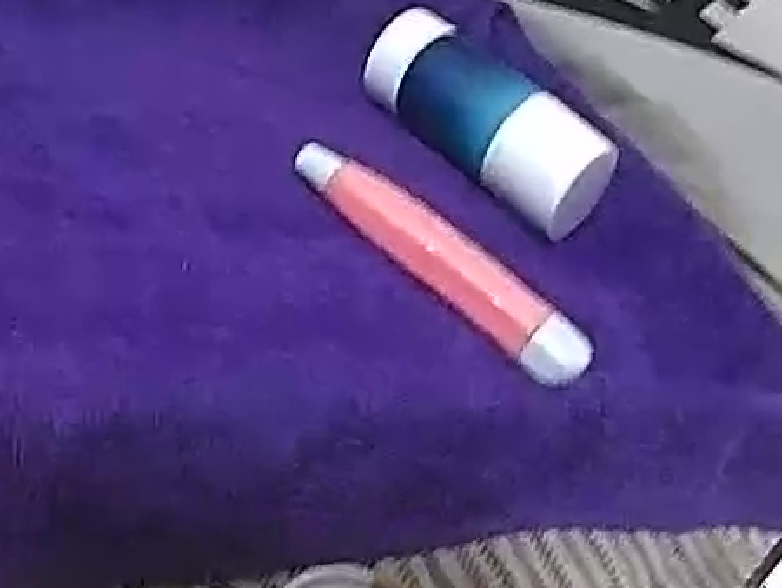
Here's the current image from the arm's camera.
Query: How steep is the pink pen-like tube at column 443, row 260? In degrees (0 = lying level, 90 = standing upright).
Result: 1 deg.
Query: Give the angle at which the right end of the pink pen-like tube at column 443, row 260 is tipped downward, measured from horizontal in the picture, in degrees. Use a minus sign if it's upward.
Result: 39
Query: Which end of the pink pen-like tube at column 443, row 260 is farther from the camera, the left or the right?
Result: The left end.
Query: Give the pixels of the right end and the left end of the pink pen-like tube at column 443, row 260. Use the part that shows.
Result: column 579, row 377 and column 299, row 152
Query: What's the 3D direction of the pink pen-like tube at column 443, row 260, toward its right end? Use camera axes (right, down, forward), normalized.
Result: [0.76, 0.60, -0.25]
